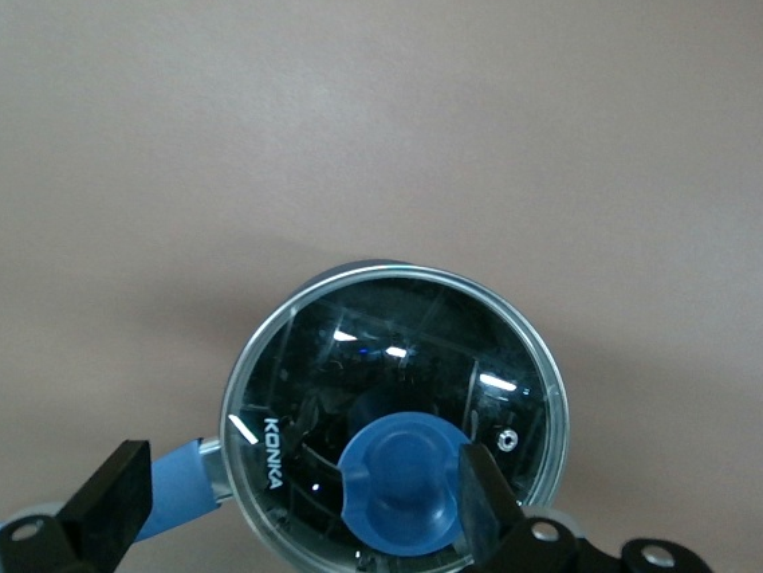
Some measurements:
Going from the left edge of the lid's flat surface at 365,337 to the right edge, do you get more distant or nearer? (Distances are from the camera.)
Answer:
More distant
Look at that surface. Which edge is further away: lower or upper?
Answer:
Lower
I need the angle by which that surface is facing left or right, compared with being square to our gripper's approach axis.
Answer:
6 degrees right
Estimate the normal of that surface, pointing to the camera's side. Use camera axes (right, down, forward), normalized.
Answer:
[0.18, 0.14, -0.97]
